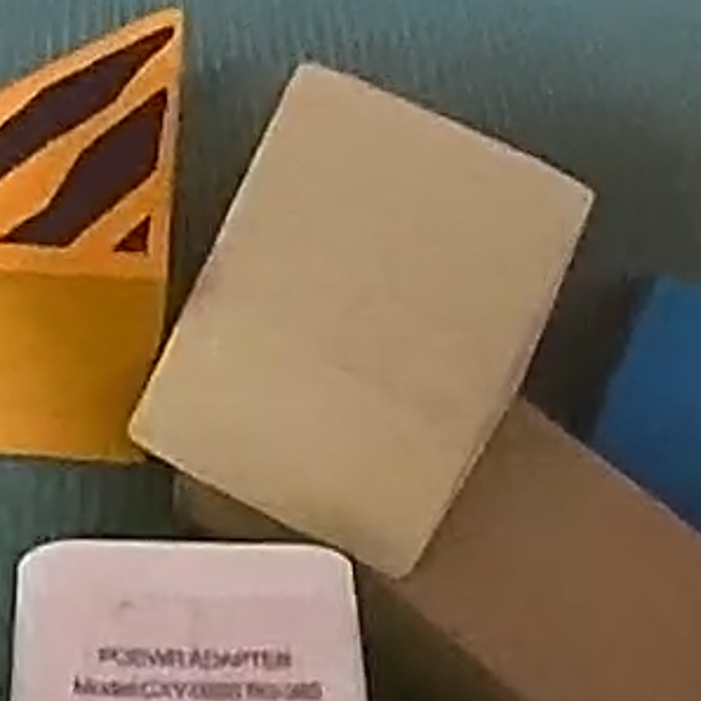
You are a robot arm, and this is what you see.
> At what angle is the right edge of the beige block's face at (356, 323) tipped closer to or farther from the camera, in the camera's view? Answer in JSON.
{"direction": "closer", "degrees": 11}
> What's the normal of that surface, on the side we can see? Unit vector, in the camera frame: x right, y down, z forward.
[-0.20, 0.02, -0.98]
